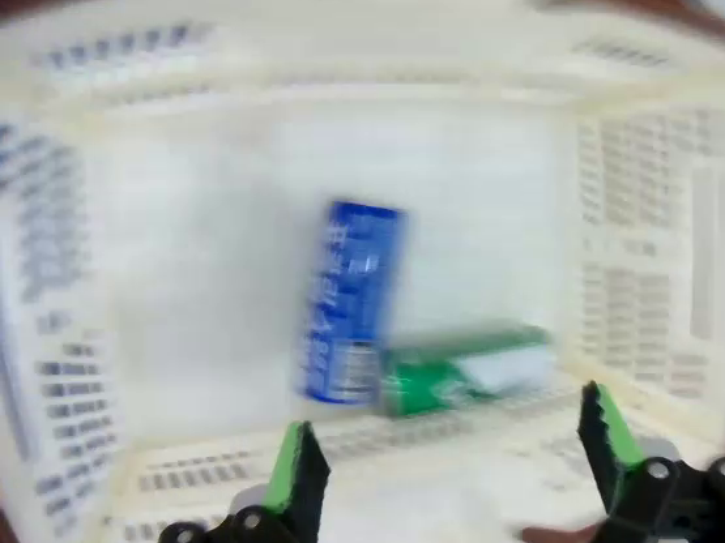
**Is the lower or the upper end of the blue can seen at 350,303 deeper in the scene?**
lower

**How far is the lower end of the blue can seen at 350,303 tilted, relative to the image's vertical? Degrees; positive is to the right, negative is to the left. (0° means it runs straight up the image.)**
-10

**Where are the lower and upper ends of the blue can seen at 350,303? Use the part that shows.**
333,404 and 369,203

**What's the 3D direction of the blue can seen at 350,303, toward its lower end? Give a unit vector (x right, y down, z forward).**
x=-0.18, y=0.98, z=0.10

